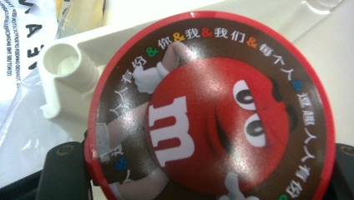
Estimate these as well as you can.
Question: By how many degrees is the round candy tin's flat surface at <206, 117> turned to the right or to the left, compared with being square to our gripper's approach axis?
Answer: To the left by 1 degree

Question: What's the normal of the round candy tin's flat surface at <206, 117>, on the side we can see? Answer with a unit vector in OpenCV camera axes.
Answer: [-0.01, -0.13, -0.99]

